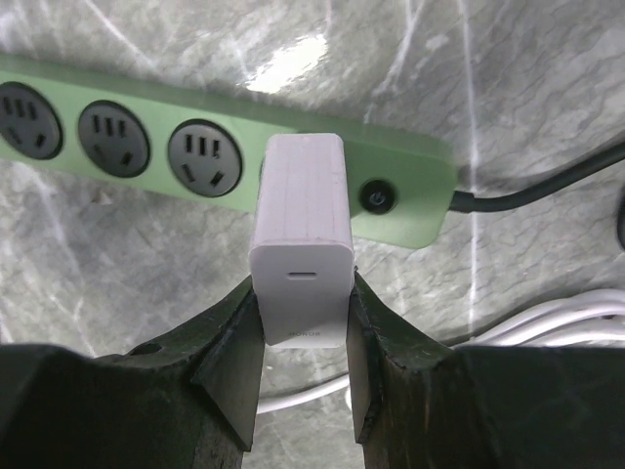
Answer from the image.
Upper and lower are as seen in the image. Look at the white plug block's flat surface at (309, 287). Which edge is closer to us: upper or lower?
Upper.
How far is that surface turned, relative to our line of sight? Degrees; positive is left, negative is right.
2
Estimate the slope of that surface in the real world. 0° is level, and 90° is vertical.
15°.
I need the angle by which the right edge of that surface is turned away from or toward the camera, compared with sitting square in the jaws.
Away by 1°.
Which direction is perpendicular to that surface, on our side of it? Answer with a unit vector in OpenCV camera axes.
(-0.01, 0.66, -0.75)
